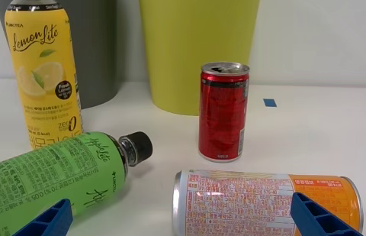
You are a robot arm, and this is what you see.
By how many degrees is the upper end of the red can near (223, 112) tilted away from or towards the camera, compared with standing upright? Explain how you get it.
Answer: Ends: upper (225, 62); lower (222, 161)
Axis, lower to upper (right, down, forward): [-0.03, -0.91, -0.41]
Up: [0.01, -0.91, -0.41]
Result: 0°.
